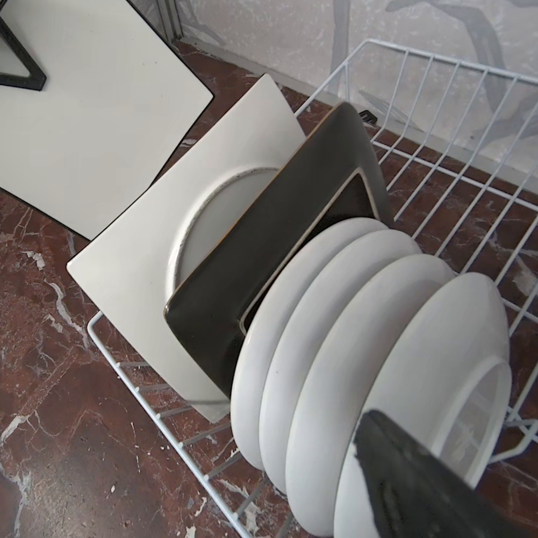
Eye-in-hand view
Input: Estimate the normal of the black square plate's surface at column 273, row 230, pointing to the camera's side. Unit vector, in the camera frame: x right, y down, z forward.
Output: x=0.49, y=0.06, z=-0.87
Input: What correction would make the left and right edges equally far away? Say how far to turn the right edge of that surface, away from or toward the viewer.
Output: turn it 30 deg toward the viewer
